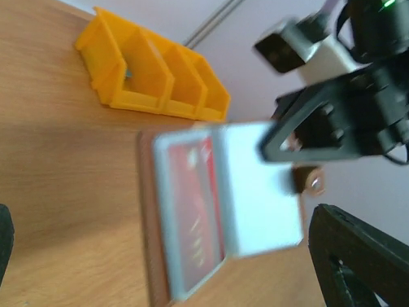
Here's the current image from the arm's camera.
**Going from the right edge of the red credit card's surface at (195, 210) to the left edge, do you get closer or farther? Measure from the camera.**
closer

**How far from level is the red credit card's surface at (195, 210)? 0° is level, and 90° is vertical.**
29°

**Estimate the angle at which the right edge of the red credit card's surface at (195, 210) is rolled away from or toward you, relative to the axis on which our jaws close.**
51° away

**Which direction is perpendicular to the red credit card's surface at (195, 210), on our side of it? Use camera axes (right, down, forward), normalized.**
x=0.85, y=-0.07, z=-0.52

